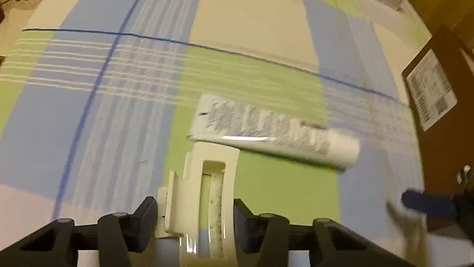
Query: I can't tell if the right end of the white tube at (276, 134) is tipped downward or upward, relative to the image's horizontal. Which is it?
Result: down
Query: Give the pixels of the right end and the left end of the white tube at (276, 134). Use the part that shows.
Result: (357, 156) and (193, 114)
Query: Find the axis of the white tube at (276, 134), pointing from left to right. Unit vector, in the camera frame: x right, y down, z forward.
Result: x=0.97, y=0.24, z=-0.10
